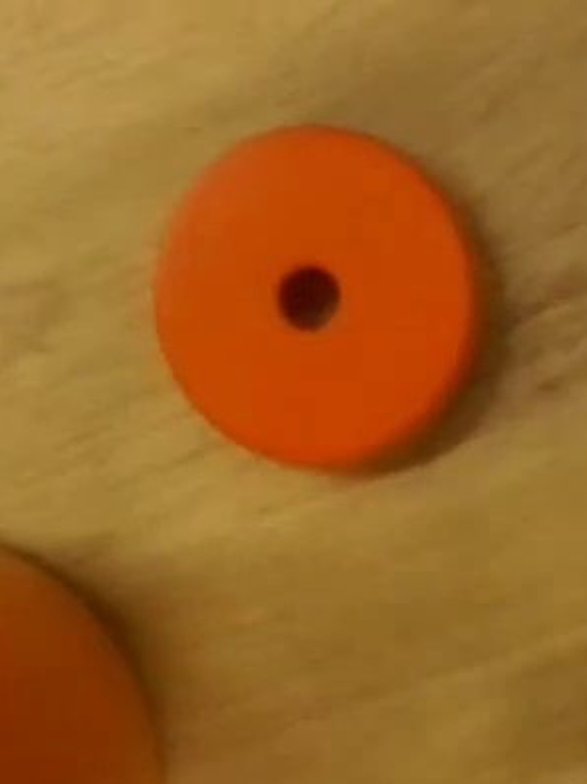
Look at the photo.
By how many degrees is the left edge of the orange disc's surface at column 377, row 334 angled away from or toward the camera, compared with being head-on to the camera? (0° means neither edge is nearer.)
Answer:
8 degrees away from the camera
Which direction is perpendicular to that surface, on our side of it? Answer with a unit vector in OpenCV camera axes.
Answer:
[-0.20, 0.03, -0.98]
